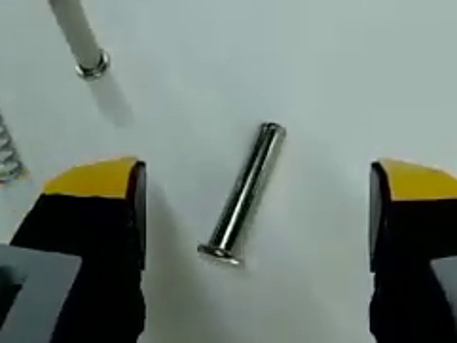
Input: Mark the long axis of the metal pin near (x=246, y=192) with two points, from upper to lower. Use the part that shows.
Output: (x=274, y=123) and (x=216, y=259)
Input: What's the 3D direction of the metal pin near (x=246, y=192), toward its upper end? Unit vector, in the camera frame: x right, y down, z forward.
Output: [0.38, -0.89, 0.24]
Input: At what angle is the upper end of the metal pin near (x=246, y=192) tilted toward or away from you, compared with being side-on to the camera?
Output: away by 12°
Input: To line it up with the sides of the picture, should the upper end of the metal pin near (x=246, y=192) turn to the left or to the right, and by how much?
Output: turn it left by 23°
